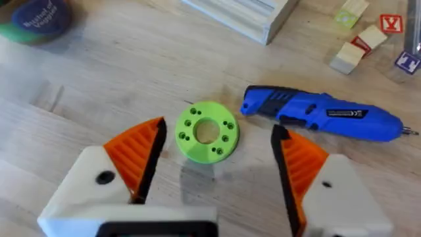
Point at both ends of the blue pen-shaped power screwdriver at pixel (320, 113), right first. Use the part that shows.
(418, 135) and (244, 95)

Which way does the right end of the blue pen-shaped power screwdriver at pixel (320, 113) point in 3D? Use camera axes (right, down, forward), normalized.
(0.94, 0.25, -0.23)

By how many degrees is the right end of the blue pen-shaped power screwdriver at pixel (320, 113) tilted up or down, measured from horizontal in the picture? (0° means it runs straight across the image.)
Down by 13 degrees.

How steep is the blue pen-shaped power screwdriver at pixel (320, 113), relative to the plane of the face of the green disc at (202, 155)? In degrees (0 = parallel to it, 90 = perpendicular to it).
4 degrees.

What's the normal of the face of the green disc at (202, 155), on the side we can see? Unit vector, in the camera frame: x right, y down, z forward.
(-0.09, -0.24, -0.97)

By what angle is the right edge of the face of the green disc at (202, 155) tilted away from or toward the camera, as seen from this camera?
Toward the camera by 7 degrees.

